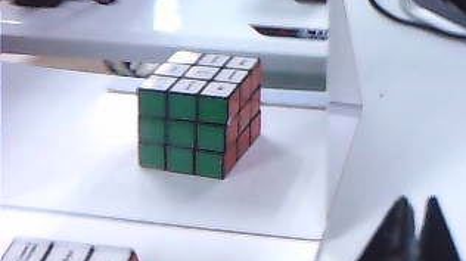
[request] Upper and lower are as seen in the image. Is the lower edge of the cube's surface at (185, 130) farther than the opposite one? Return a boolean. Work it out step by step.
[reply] Normal (right, down, forward): [-0.39, 0.49, -0.78]
Result: True
